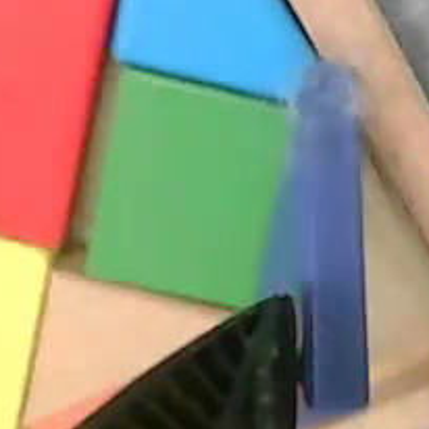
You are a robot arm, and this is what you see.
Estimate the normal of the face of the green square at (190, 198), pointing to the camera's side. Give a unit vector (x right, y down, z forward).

(-0.10, 0.42, -0.90)

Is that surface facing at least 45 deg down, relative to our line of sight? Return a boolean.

False

